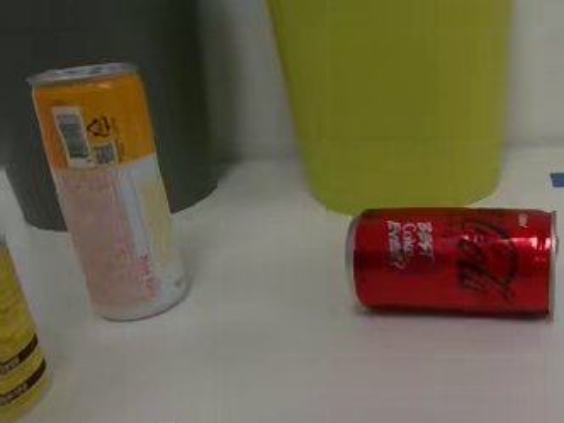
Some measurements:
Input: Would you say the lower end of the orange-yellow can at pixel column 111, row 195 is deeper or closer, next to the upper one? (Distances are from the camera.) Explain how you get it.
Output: Ends: lower column 143, row 316; upper column 78, row 66
Axis, upper to lower (right, down, forward): [0.14, 0.93, 0.34]
Result: deeper
